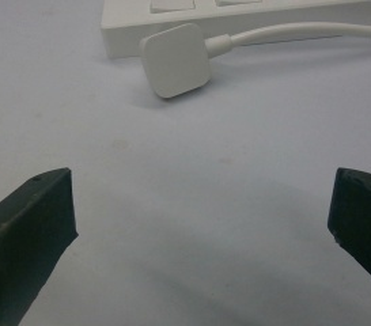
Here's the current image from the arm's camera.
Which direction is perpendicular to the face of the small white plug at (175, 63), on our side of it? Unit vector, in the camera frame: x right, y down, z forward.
(0.28, 0.43, -0.86)
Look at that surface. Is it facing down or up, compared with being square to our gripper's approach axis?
down
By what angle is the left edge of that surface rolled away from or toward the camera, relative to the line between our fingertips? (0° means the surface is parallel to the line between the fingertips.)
14 deg toward
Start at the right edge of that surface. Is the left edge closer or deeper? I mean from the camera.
closer
